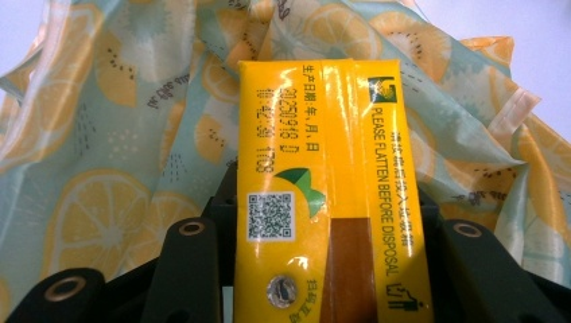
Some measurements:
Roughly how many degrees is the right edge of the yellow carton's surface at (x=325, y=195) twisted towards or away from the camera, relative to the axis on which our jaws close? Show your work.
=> Normal (right, down, forward): x=0.05, y=-0.30, z=-0.95
Line between the fingertips: x=1.00, y=0.00, z=0.00
Result: 3° away from the camera
